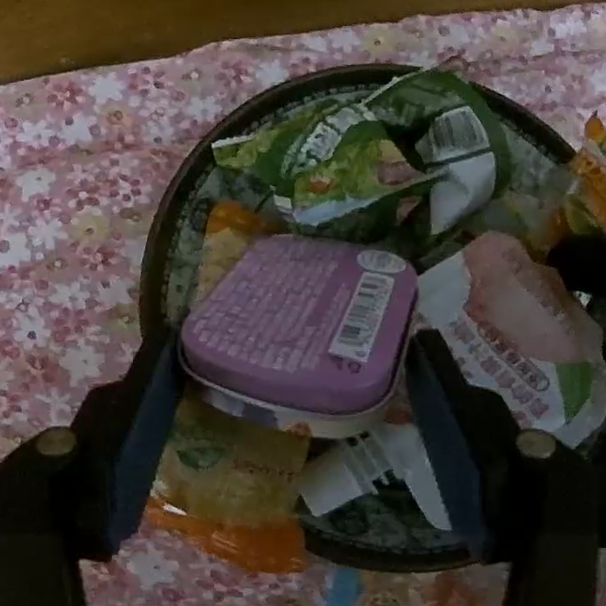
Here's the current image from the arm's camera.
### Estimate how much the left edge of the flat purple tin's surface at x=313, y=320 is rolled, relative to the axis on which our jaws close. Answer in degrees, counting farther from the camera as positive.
0

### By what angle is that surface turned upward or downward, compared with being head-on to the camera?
up by 49°

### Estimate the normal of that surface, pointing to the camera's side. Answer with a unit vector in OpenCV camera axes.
[0.02, -0.78, -0.63]

